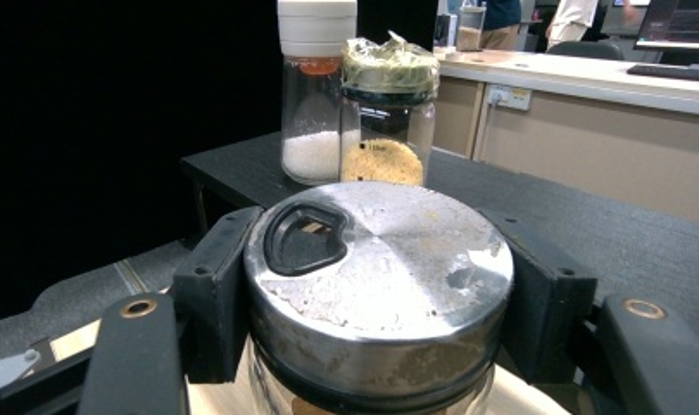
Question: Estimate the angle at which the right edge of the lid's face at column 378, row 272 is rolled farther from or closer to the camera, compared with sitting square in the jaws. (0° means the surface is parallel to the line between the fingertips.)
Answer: 0°

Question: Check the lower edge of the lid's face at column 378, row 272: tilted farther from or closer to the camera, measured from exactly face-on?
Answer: closer to the camera

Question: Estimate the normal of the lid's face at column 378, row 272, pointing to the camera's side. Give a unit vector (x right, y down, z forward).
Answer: [0.03, -0.81, -0.59]

